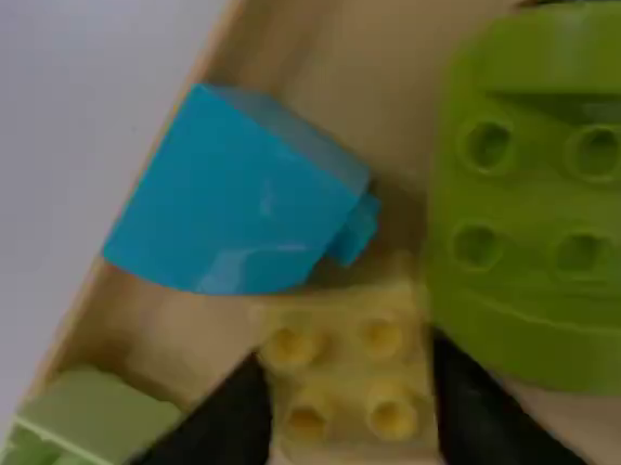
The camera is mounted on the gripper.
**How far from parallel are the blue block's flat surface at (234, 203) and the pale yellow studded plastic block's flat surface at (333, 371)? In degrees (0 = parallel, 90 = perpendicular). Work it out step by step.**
Normal (right, down, forward): x=-0.16, y=0.25, z=-0.95
Other normal: x=-0.09, y=0.17, z=-0.98
Result: 7 degrees

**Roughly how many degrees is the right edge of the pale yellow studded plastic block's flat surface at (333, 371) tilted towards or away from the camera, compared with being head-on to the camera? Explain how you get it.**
Normal (right, down, forward): x=-0.09, y=0.17, z=-0.98
Result: towards by 2 degrees

